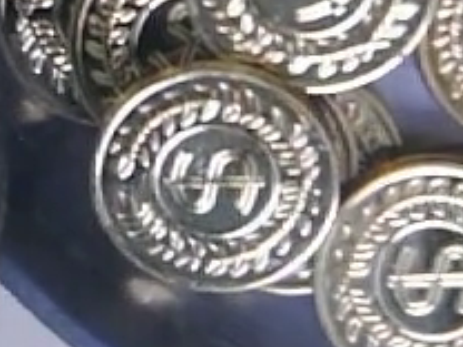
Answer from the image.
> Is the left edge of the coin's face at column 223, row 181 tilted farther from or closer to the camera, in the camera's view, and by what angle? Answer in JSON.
{"direction": "farther", "degrees": 4}
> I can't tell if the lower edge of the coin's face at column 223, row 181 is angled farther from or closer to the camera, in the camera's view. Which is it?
farther
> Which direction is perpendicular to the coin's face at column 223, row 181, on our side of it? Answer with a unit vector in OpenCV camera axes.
[-0.05, 0.50, -0.86]
